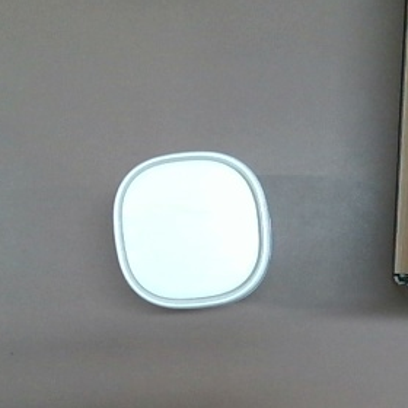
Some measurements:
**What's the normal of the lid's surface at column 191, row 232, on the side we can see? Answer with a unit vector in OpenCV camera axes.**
x=-0.12, y=-0.11, z=-0.99

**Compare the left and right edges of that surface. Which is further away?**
the left edge

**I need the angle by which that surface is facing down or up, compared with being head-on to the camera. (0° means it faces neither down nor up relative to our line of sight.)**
3° up

